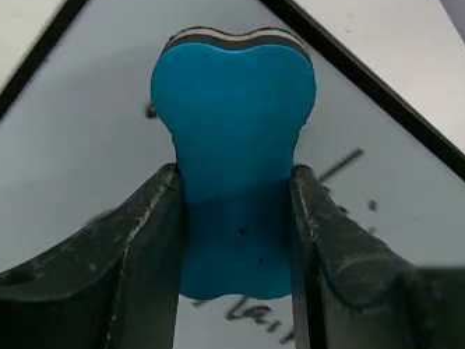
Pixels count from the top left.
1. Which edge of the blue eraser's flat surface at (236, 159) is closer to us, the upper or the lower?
Upper
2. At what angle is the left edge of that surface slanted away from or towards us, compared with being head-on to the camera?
3° away
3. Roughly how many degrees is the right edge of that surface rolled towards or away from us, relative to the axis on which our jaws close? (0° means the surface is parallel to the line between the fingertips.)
0°
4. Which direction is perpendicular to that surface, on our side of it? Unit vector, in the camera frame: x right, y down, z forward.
x=-0.06, y=0.47, z=-0.88
